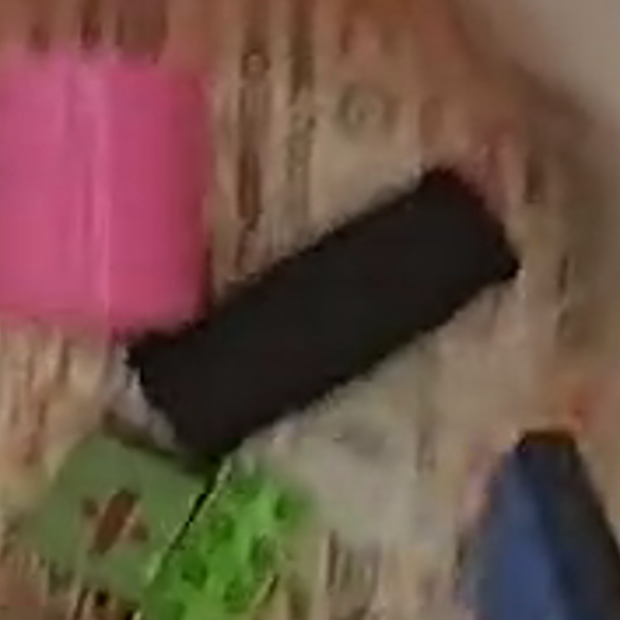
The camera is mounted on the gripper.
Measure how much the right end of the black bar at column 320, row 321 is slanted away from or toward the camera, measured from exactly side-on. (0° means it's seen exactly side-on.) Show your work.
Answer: Ends: right column 496, row 209; left column 143, row 431
Axis, left to right (right, down, forward): [0.85, -0.53, 0.05]
Result: Away by 3 degrees.
